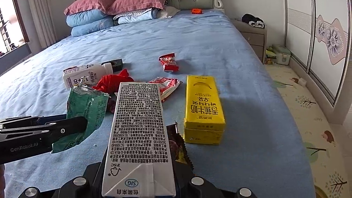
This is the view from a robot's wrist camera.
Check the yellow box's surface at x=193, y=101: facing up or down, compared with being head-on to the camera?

up

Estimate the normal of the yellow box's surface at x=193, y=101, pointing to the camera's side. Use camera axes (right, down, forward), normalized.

(0.03, -0.81, -0.58)

